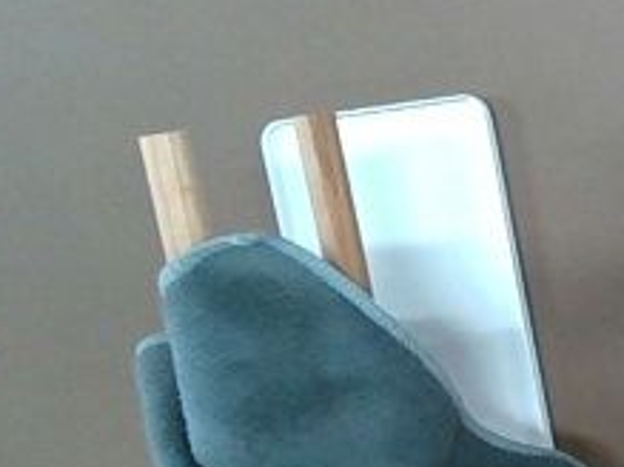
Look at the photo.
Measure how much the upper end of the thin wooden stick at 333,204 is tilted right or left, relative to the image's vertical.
14° left
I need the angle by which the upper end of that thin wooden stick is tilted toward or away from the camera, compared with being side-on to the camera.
2° toward
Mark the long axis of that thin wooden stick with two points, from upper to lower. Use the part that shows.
311,114 and 355,292
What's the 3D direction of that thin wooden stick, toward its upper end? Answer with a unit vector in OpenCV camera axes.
[-0.23, -0.97, -0.05]
